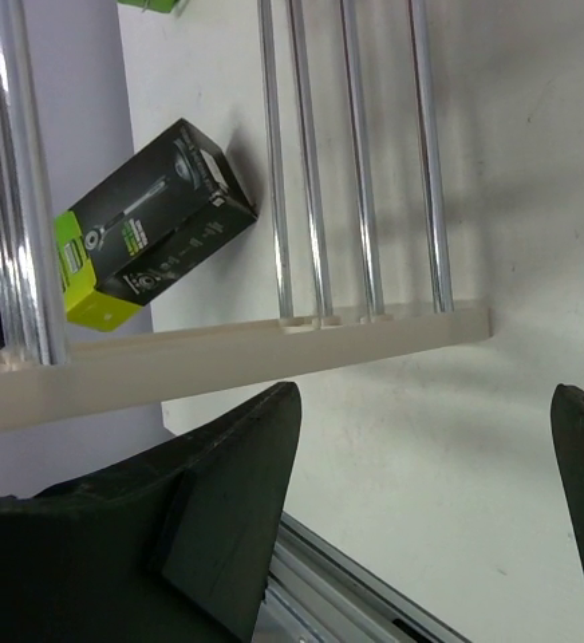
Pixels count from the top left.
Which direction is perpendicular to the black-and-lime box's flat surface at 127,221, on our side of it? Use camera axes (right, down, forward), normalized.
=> (-0.52, -0.17, -0.84)
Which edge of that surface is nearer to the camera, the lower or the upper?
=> lower
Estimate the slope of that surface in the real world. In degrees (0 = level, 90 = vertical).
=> 35 degrees
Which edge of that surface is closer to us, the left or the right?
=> right
